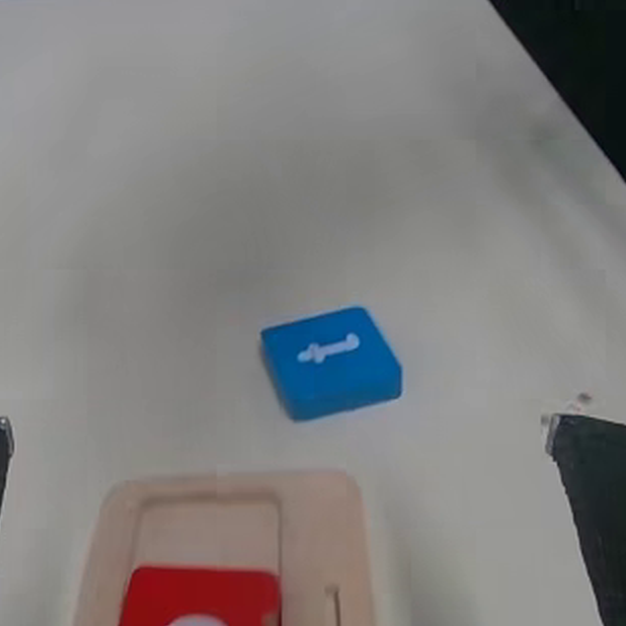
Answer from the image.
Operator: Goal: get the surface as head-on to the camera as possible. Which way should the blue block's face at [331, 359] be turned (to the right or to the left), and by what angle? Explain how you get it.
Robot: Normal (right, down, forward): x=-0.05, y=-0.78, z=-0.62
Result: Turn it 3° to the right
